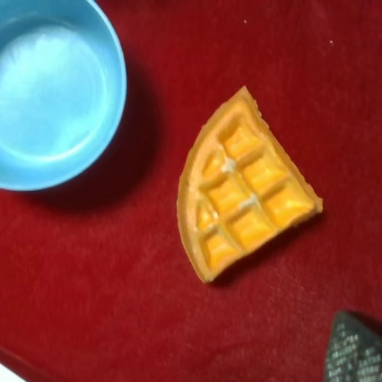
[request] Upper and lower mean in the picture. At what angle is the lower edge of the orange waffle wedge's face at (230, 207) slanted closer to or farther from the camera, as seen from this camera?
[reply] 7 degrees farther
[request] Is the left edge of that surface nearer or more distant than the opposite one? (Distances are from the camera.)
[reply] nearer
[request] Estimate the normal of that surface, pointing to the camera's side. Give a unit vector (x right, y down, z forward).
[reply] x=0.16, y=0.08, z=-0.98
